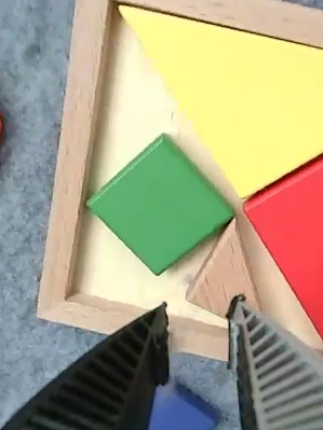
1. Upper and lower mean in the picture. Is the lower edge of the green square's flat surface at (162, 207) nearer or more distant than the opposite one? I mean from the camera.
more distant
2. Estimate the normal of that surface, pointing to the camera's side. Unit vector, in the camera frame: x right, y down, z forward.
(-0.12, 0.28, -0.95)
